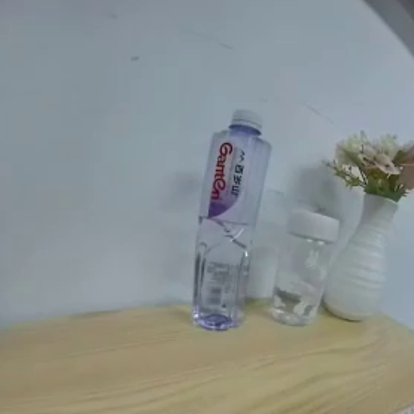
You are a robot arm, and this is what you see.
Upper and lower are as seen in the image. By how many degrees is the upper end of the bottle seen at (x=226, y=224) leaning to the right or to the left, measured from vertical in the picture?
Right by 9°.
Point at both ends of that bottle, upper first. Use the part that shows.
(x=251, y=111) and (x=215, y=329)
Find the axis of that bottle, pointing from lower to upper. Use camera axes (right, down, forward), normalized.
[0.15, -0.99, -0.04]
